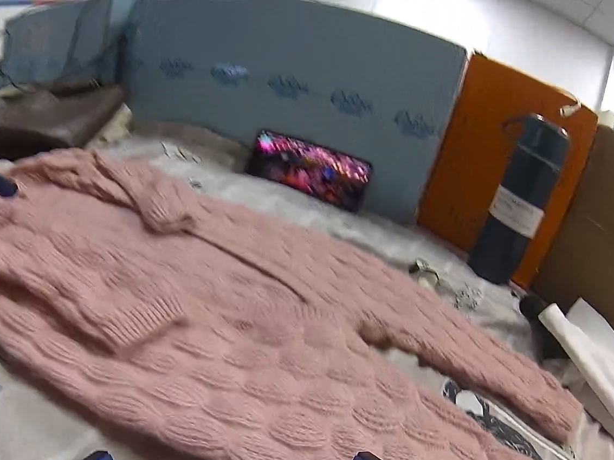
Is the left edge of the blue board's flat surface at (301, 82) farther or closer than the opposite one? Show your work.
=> Normal (right, down, forward): (-0.22, 0.27, -0.94)
Result: Farther
